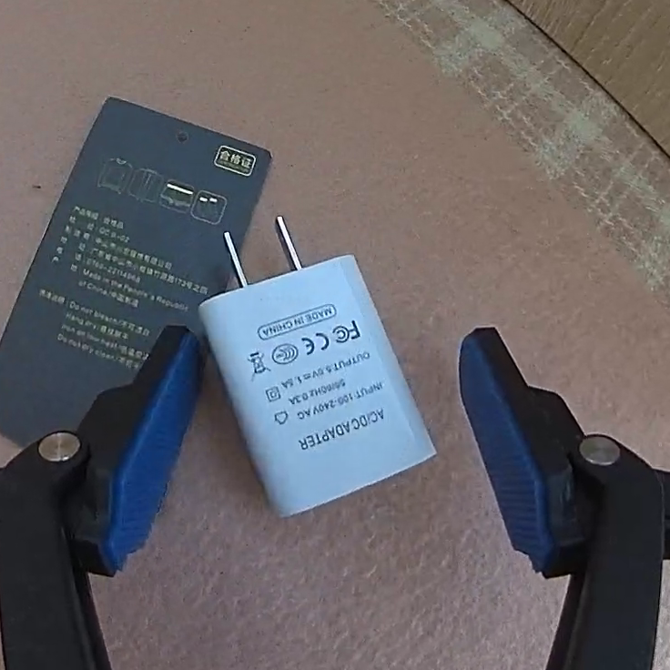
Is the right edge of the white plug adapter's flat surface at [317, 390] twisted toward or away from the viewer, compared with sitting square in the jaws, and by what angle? Away from the viewer by 7 degrees.
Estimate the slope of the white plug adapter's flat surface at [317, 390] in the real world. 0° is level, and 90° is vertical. 3 degrees.
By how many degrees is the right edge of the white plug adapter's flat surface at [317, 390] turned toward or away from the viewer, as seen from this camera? Away from the viewer by 6 degrees.
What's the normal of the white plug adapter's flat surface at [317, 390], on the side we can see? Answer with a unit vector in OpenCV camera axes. x=0.13, y=-0.21, z=-0.97
